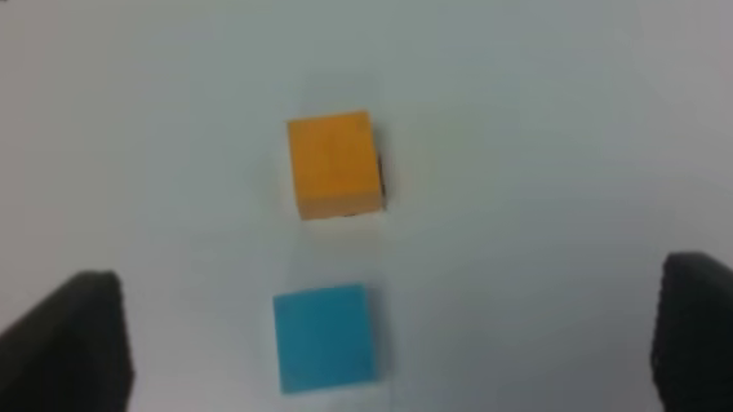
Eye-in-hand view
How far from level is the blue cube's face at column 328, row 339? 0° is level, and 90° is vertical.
2°
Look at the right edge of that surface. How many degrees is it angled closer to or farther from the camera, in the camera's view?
0°
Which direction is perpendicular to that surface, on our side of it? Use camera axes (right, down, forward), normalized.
(0.04, -0.28, -0.96)
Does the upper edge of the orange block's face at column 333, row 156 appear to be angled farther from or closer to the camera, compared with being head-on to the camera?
farther
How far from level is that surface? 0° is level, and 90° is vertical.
1°
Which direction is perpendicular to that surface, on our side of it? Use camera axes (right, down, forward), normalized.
(0.02, -0.28, -0.96)
